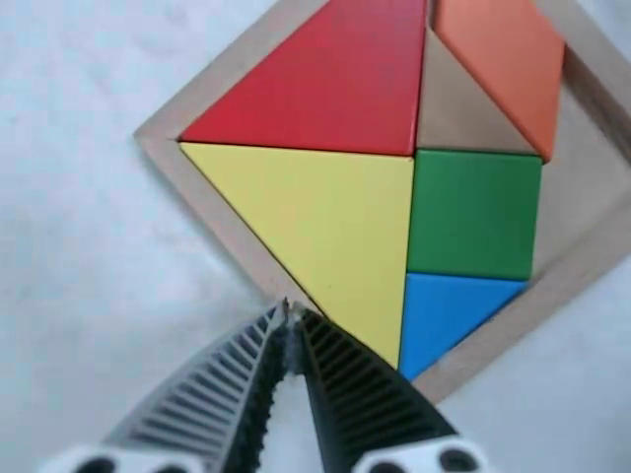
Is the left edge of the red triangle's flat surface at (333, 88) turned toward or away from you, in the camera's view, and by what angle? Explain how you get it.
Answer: Normal (right, down, forward): x=-0.05, y=0.05, z=-1.00
Result: 1° away
